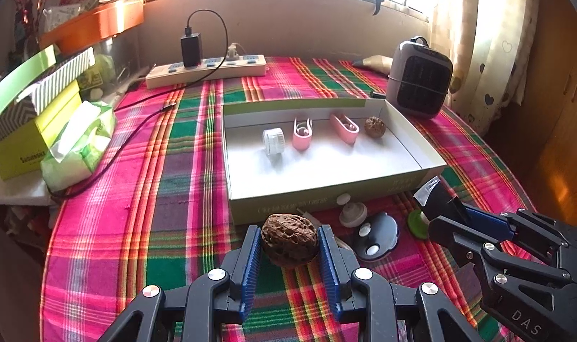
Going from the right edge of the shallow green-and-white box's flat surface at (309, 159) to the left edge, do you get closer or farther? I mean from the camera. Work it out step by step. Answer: Normal (right, down, forward): (0.08, -0.68, -0.73)
Result: Closer
